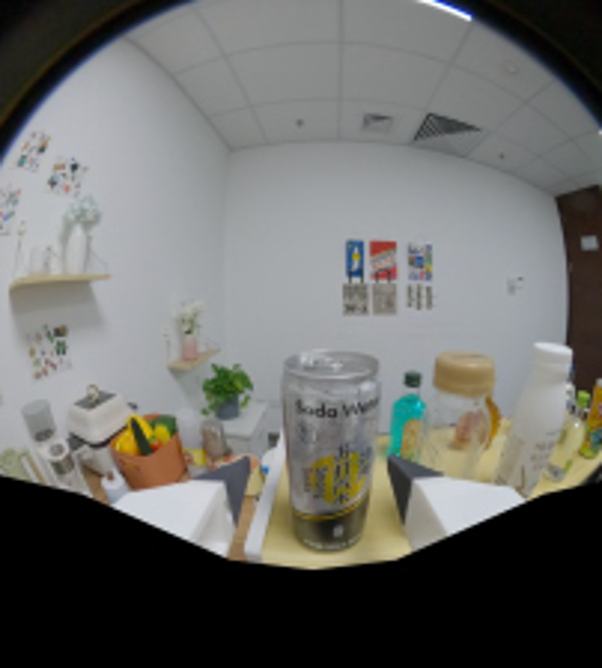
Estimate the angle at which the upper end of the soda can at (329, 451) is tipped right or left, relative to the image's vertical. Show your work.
Ends: upper (328, 350); lower (328, 550)
Result: 0 degrees
